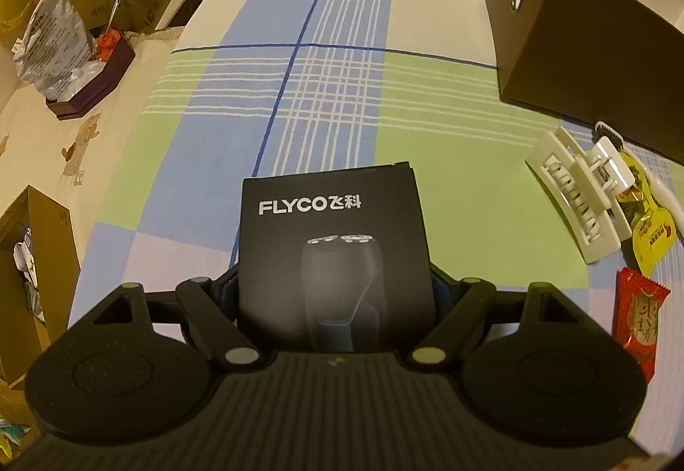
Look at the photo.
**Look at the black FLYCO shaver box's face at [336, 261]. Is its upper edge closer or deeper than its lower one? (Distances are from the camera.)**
deeper

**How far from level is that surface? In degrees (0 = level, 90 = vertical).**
2 degrees

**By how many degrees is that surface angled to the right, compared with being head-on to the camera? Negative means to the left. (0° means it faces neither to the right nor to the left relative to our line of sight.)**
-3

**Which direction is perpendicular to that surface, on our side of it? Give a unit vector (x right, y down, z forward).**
x=-0.04, y=-0.30, z=-0.95

